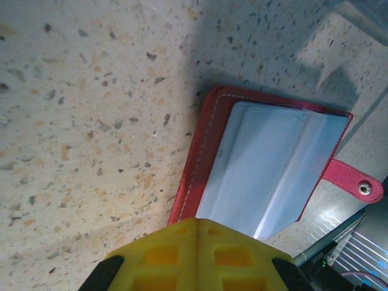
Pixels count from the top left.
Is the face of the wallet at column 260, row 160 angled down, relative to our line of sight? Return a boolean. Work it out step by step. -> Normal (right, down, forward): x=0.59, y=0.43, z=-0.68
Result: true
